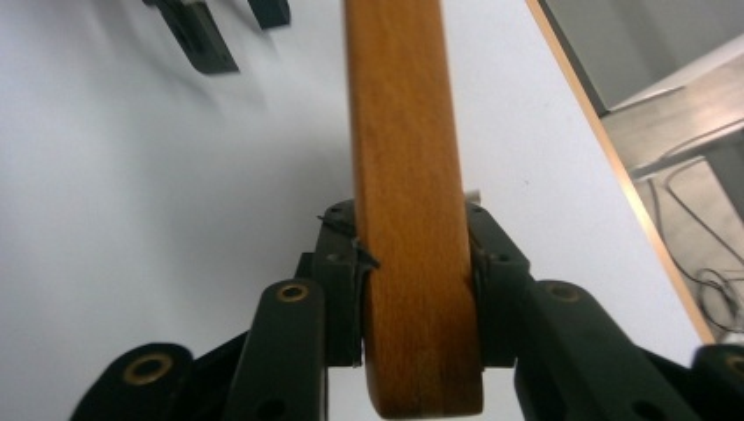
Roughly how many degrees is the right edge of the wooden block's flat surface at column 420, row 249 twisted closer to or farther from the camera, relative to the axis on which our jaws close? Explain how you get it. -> Normal (right, down, forward): x=0.04, y=-0.17, z=-0.98
Line between the fingertips: x=1.00, y=0.01, z=0.01
Result: 2° farther from the camera.
